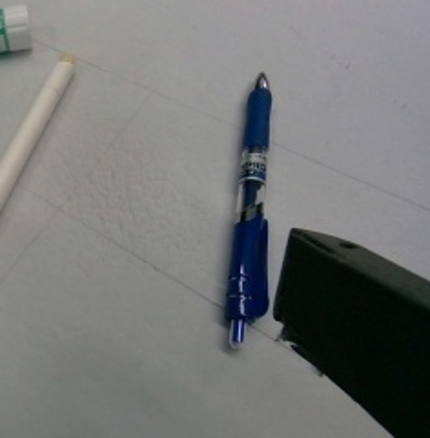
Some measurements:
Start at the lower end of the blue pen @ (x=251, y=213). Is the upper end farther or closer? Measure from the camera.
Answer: Farther.
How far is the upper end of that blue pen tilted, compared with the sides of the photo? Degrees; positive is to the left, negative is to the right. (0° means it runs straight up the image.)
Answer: -4
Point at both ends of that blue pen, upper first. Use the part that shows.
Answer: (x=260, y=74) and (x=242, y=349)
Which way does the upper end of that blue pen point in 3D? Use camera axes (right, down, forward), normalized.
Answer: [0.08, -0.88, 0.47]
